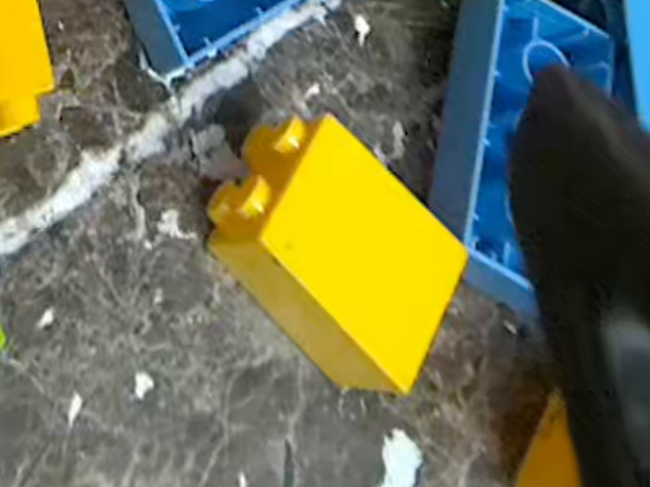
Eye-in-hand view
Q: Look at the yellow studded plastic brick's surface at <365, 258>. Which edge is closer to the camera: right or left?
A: the left edge
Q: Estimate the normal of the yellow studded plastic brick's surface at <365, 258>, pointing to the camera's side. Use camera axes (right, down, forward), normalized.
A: x=0.44, y=-0.08, z=-0.89
